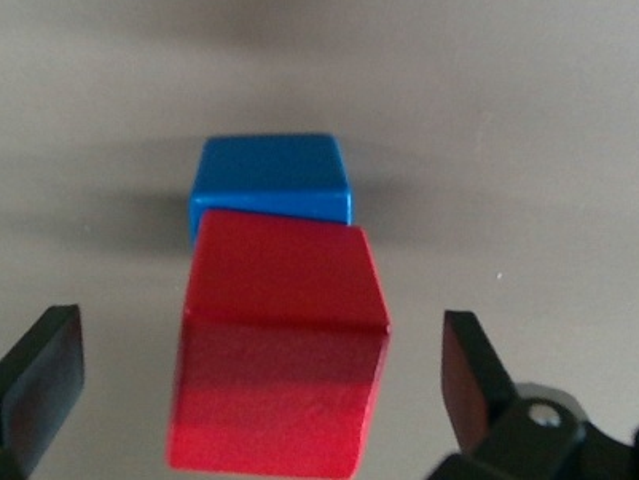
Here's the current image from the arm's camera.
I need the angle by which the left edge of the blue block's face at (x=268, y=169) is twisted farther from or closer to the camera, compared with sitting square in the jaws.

Closer to the camera by 1°

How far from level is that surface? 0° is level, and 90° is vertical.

88°

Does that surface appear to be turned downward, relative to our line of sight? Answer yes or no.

No

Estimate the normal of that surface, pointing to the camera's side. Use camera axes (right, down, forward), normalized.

x=0.01, y=-0.84, z=-0.54

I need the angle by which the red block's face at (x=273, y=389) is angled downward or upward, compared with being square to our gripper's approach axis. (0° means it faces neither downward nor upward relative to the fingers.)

Downward by 8°

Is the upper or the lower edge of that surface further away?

The lower edge

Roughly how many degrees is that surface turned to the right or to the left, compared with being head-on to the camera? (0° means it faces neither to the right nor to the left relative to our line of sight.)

To the right by 1°

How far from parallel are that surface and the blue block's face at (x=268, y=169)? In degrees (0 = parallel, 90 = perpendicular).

85°

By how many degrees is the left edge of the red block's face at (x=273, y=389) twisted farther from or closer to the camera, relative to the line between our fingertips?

Closer to the camera by 3°

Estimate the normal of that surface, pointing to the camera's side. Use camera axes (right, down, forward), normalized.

x=0.08, y=0.46, z=-0.88

